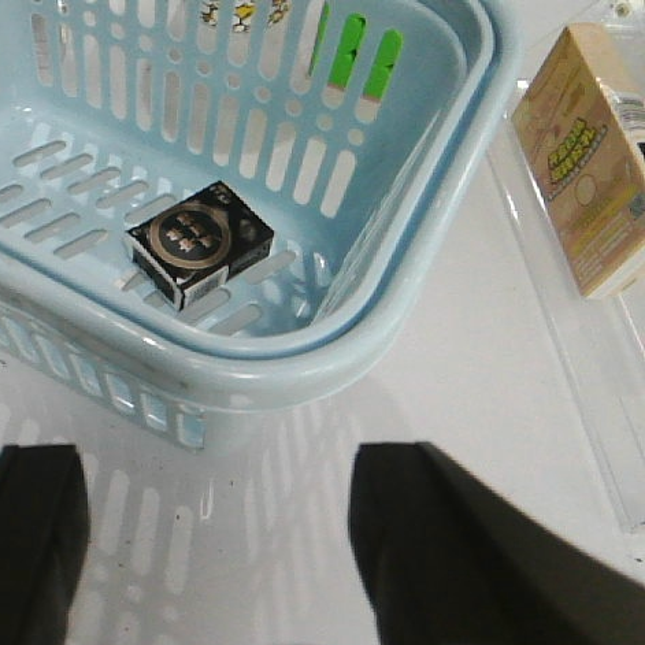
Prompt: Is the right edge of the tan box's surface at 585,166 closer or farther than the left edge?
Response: closer

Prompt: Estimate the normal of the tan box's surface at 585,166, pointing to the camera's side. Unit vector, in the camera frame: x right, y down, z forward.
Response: (-0.96, 0.04, -0.27)

